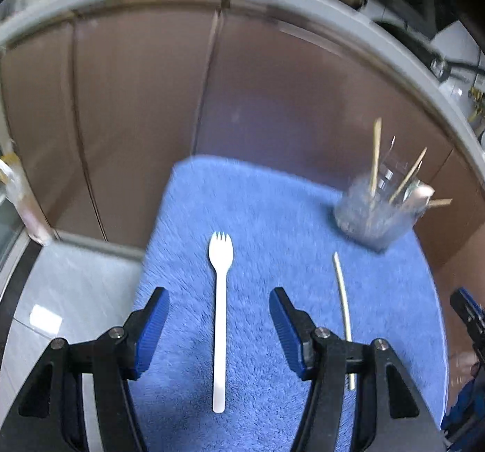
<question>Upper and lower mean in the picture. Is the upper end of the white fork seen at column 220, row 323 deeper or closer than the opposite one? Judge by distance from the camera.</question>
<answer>deeper</answer>
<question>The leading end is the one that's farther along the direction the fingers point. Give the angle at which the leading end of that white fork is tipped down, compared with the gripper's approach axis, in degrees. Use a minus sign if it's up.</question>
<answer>-39</answer>
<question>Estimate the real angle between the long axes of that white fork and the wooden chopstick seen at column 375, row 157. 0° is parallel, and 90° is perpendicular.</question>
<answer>64°</answer>
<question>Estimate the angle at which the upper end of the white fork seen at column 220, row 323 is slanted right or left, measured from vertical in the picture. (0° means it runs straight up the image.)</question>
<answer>right by 1°</answer>
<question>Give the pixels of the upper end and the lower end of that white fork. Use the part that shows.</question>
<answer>column 221, row 232 and column 218, row 412</answer>
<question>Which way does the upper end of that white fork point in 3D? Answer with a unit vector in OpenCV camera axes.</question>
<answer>x=-0.05, y=-0.79, z=0.62</answer>
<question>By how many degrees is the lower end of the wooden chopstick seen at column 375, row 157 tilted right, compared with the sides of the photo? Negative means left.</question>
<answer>-4</answer>
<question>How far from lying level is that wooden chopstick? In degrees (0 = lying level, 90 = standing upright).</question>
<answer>62°</answer>
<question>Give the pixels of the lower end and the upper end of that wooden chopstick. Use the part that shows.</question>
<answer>column 371, row 197 and column 377, row 117</answer>
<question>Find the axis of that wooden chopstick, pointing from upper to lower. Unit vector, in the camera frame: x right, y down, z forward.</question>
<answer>x=0.01, y=0.90, z=0.43</answer>
